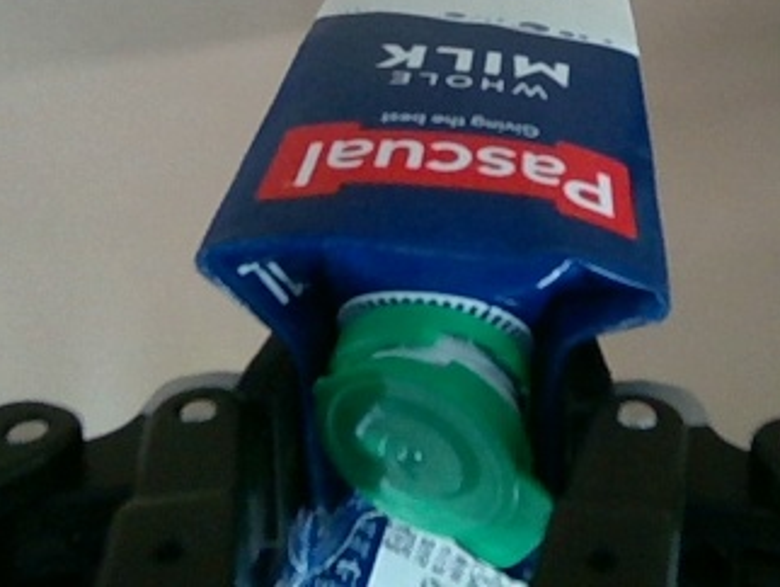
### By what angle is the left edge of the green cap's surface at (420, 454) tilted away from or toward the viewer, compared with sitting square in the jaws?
14° away from the viewer

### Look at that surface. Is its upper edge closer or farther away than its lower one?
Closer

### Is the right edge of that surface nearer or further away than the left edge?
Nearer

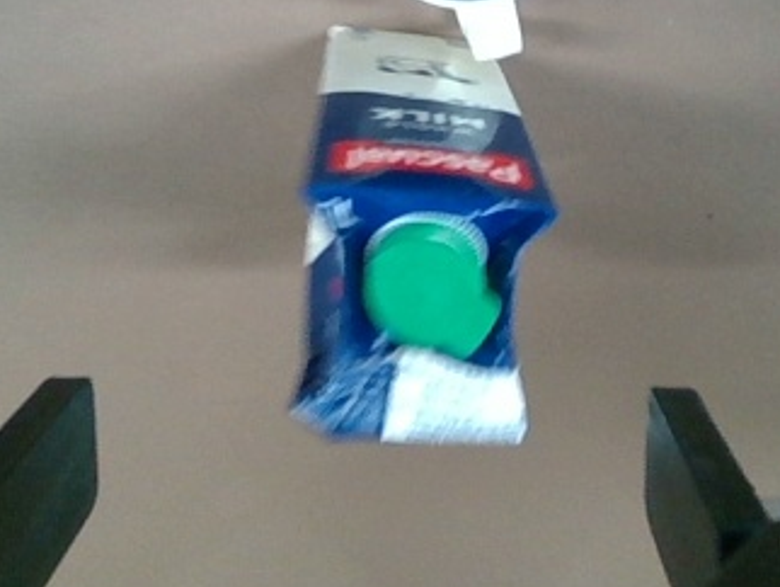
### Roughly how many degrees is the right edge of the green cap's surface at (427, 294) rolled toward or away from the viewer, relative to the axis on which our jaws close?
7° away from the viewer

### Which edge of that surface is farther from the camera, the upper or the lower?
The lower edge

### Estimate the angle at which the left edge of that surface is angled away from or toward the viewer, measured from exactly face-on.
7° toward the viewer

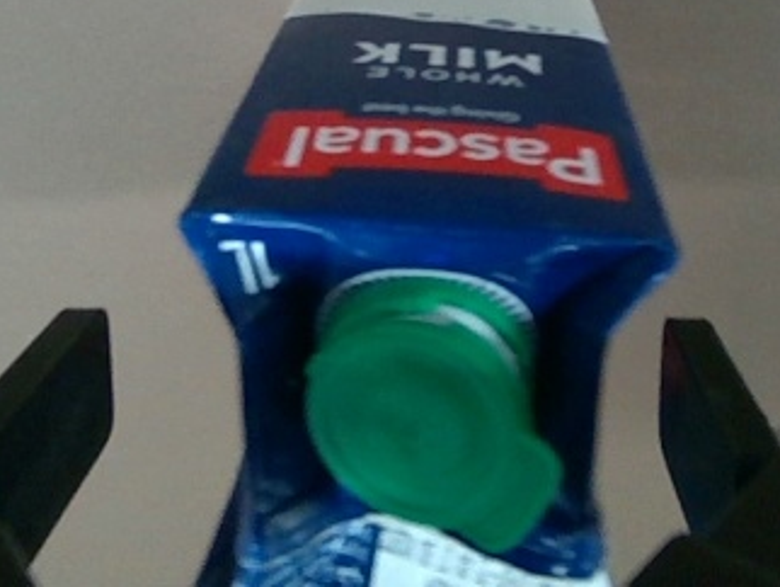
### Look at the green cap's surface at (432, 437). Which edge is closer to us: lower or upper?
The upper edge

